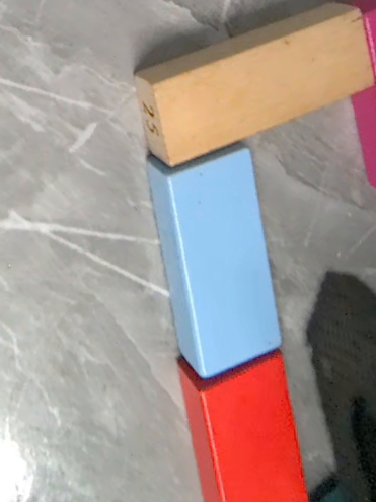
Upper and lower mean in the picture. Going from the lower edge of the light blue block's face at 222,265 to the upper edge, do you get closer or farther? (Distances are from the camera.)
Closer
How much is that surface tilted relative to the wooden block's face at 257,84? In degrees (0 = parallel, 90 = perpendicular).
1°
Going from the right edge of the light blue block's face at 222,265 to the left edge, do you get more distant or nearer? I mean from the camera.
Nearer
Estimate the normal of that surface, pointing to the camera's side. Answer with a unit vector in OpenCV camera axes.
[0.45, 0.39, -0.81]
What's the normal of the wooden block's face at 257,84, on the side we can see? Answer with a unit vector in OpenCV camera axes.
[0.44, 0.38, -0.81]
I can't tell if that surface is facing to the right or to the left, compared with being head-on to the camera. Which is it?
Right
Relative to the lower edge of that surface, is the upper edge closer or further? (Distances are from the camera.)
Closer
